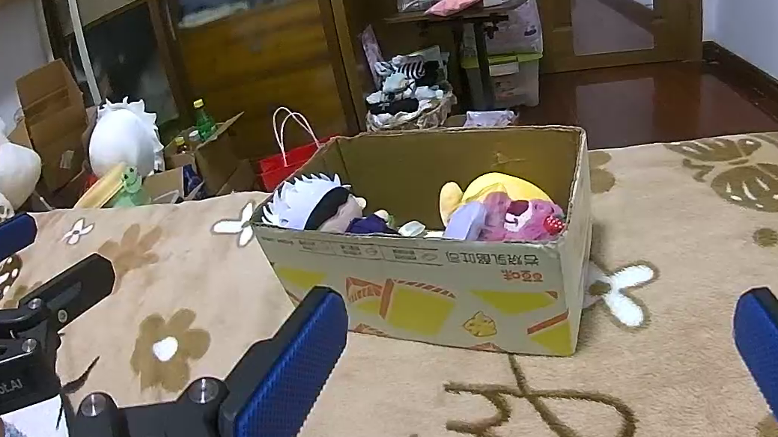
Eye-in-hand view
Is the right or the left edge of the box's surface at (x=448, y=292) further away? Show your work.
Normal (right, down, forward): [-0.40, 0.61, -0.68]
Result: left

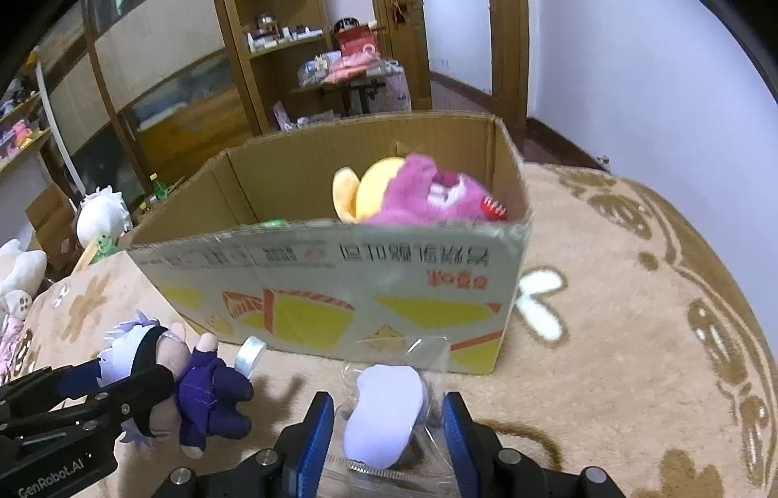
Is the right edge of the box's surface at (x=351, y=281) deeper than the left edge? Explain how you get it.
Normal (right, down, forward): [-0.18, 0.66, -0.73]
Result: no

